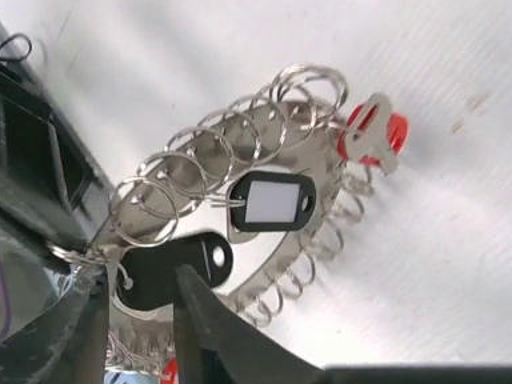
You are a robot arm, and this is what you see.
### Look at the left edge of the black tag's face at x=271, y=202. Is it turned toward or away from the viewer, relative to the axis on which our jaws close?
toward the viewer

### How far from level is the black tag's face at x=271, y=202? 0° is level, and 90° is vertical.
79 degrees

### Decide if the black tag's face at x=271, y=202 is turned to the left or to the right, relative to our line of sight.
to the right

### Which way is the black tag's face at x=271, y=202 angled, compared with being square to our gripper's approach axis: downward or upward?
upward

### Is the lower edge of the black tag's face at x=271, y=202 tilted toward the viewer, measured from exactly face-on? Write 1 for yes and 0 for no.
0

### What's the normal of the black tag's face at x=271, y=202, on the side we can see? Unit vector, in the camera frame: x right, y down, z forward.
x=0.64, y=0.29, z=-0.71

